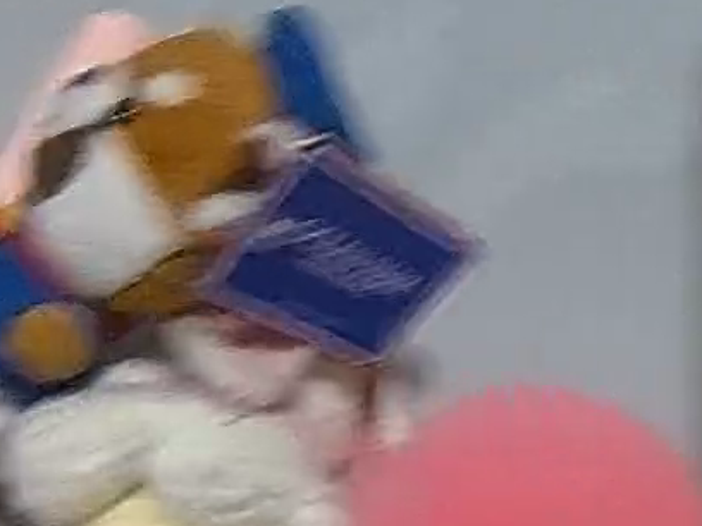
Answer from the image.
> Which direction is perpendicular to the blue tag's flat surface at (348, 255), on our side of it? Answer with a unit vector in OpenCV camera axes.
[0.45, 0.50, -0.74]
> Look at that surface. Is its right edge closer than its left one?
Nope.
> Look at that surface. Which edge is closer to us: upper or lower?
Upper.
